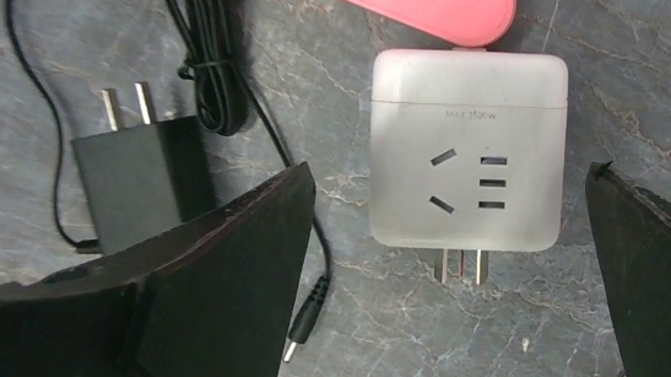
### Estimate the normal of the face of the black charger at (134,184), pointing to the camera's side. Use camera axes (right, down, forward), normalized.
x=-0.20, y=0.22, z=-0.96

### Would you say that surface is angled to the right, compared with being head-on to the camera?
no

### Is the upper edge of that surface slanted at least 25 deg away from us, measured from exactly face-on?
no

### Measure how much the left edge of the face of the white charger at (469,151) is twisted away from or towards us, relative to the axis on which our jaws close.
away by 1 deg

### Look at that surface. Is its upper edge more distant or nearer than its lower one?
nearer

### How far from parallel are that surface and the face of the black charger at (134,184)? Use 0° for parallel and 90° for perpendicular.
2 deg

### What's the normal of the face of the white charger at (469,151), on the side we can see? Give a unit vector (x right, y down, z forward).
x=-0.23, y=0.21, z=-0.95

